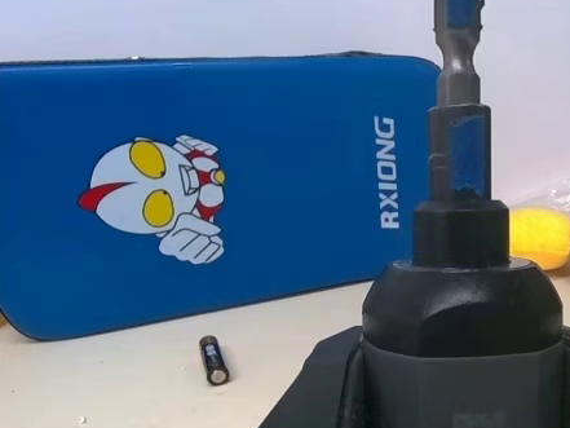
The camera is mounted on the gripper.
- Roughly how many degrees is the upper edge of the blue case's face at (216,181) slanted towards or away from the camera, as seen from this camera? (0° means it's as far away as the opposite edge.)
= 7° towards
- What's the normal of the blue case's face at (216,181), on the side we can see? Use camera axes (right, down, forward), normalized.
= (0.21, 0.18, -0.96)
